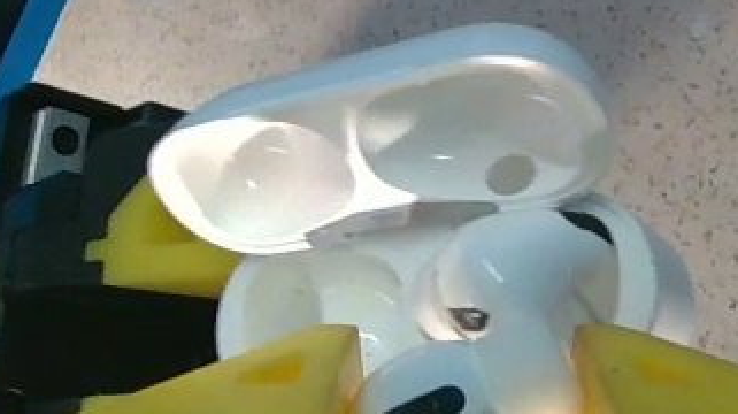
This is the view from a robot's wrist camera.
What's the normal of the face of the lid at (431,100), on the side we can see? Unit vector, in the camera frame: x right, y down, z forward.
(-0.33, 0.68, -0.66)

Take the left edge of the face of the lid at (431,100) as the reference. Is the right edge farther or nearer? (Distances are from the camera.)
Nearer

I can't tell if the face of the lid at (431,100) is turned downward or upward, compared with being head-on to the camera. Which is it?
Down

